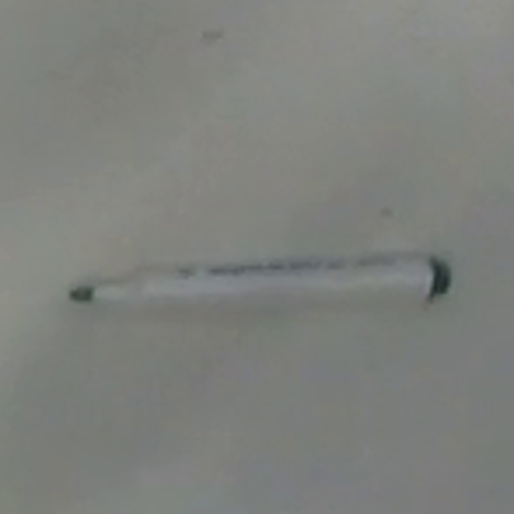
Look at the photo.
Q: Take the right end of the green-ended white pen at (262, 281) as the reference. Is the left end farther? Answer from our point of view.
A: No.
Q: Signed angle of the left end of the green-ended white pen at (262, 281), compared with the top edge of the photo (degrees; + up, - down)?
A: -2
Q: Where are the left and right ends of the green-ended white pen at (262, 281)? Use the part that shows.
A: (71, 289) and (449, 273)
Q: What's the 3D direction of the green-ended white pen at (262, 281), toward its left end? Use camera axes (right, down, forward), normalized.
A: [-0.99, 0.03, -0.17]
